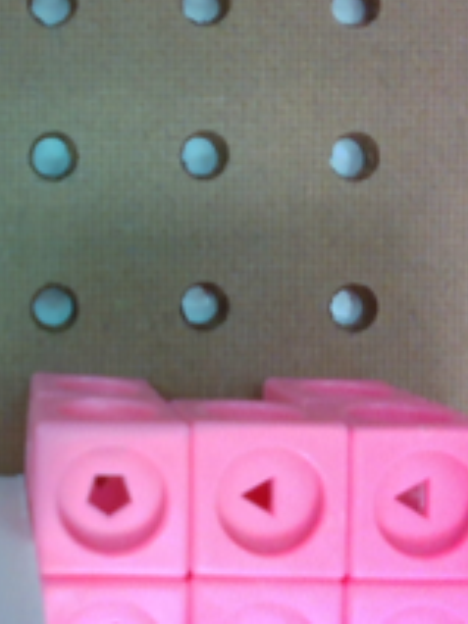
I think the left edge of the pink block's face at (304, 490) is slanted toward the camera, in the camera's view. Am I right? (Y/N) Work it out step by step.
Normal (right, down, forward): [0.25, 0.02, -0.97]
Result: Y

